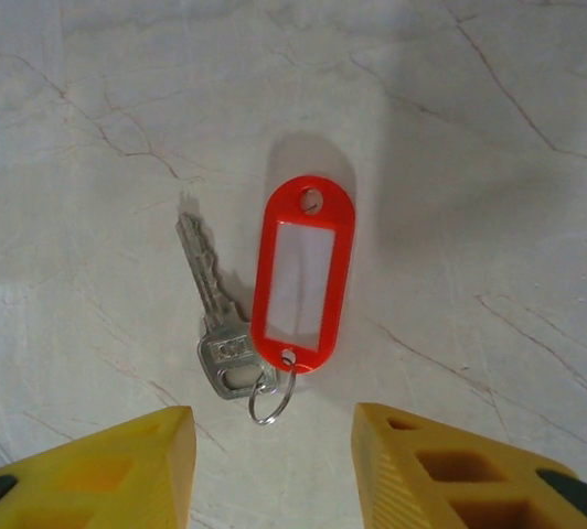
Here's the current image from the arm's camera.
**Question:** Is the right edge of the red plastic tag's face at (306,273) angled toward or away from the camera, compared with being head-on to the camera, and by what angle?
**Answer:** 18° toward the camera

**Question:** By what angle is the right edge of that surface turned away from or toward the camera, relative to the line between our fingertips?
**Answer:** 22° toward the camera

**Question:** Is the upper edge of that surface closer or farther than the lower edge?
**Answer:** closer

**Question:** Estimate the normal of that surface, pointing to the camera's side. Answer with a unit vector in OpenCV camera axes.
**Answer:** x=-0.33, y=0.14, z=-0.93

